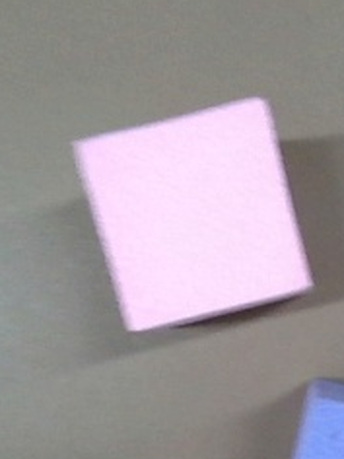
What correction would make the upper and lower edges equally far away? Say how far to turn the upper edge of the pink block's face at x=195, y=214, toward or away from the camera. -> turn it 6 deg toward the camera
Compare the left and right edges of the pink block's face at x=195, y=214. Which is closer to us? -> right
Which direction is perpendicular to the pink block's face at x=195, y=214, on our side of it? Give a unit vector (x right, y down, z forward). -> x=-0.18, y=-0.08, z=-0.98
